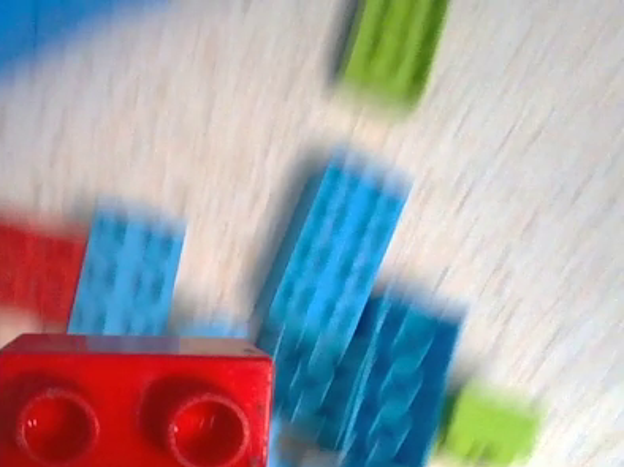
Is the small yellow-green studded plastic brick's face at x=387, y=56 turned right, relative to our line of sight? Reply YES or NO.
YES
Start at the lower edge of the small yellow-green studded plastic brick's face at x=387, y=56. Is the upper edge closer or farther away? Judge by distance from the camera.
farther away
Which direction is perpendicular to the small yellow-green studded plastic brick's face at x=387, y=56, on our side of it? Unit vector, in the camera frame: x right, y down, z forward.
[0.40, -0.26, -0.88]
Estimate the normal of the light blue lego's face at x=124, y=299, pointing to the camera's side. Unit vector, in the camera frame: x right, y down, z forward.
[0.39, -0.28, -0.88]
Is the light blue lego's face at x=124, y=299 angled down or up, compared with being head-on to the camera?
up
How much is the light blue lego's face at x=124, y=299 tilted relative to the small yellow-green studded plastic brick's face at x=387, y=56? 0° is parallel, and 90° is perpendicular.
1 degree
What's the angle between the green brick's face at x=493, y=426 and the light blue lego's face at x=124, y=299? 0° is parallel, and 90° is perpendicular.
1 degree
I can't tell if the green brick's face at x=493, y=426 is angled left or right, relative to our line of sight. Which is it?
right
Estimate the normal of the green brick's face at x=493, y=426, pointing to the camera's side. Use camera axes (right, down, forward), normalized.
[0.40, -0.26, -0.88]
